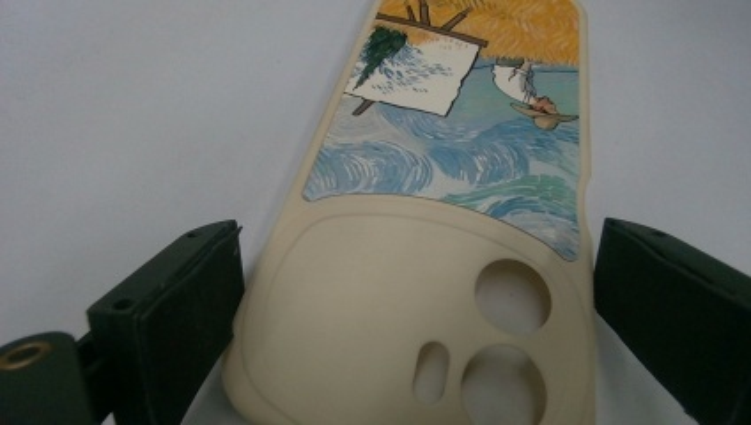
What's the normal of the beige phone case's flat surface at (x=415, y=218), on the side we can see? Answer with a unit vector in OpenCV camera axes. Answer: (0.01, -0.47, -0.88)
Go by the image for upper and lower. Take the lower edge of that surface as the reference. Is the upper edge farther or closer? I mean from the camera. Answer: farther
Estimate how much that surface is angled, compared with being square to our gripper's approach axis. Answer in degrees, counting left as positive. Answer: -1
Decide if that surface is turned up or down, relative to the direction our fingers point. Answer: up
